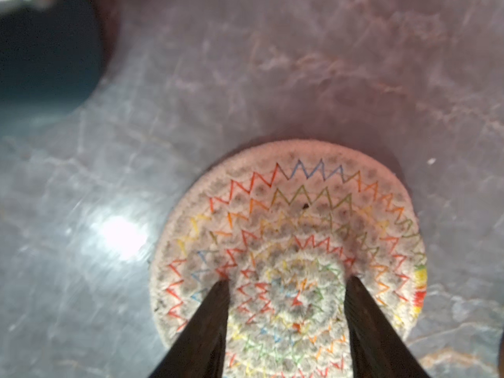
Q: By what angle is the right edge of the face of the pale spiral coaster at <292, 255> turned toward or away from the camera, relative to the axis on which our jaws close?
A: away by 5 degrees
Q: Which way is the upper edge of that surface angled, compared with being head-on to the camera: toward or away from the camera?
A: toward
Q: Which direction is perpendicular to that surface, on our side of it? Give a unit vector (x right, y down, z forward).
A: x=-0.04, y=0.37, z=-0.93
